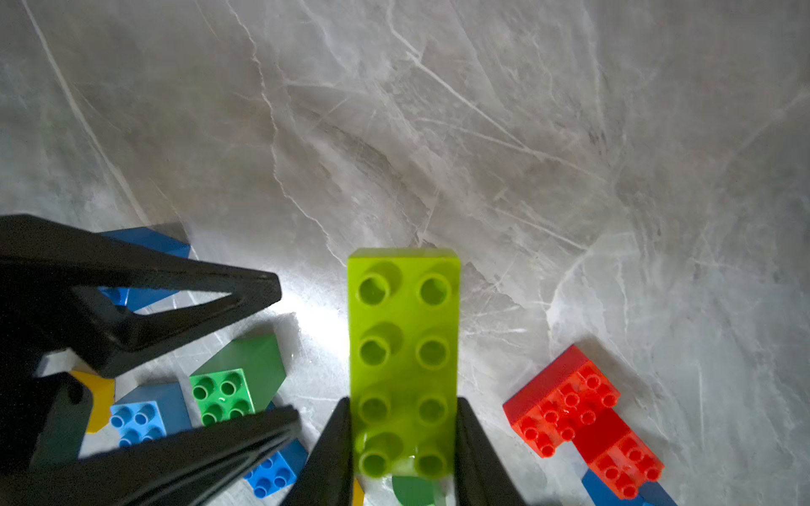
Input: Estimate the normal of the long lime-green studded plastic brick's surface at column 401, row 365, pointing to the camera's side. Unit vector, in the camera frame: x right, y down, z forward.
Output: [0.00, 0.09, -1.00]
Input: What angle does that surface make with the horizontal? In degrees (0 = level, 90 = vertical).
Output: 6 degrees.
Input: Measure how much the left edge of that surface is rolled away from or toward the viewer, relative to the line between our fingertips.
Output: 0 degrees.
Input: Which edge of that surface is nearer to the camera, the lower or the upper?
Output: Upper.
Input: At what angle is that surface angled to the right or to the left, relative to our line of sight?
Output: 1 degree left.
